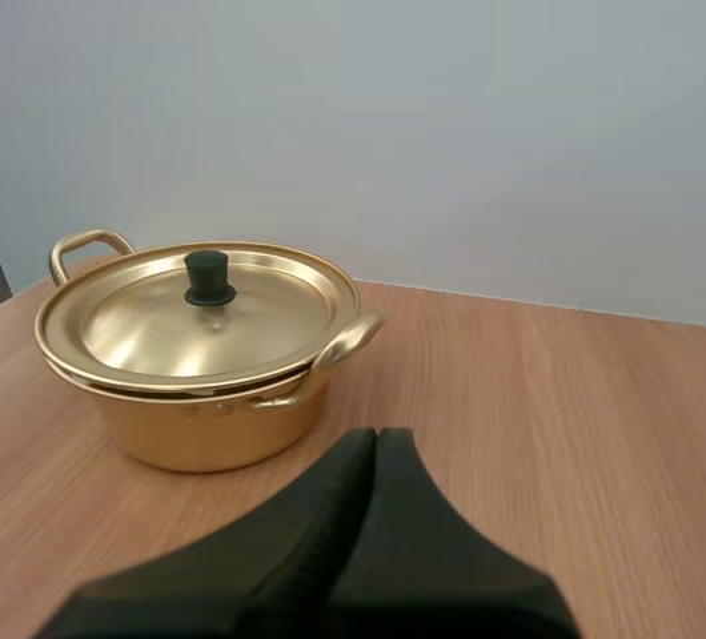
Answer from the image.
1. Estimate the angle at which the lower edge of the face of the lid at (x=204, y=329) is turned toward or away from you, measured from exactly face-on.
58° toward
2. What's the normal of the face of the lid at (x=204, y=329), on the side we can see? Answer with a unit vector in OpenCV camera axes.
[0.01, -0.85, -0.53]
